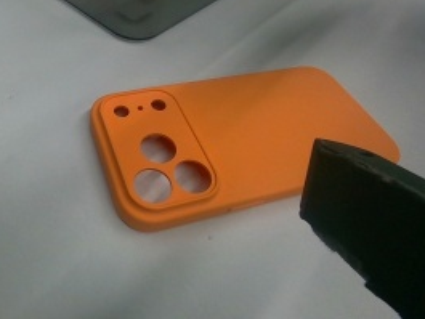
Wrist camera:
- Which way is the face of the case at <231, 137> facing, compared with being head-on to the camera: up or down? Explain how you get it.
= Normal (right, down, forward): [0.34, -0.53, -0.77]
Result: Up.
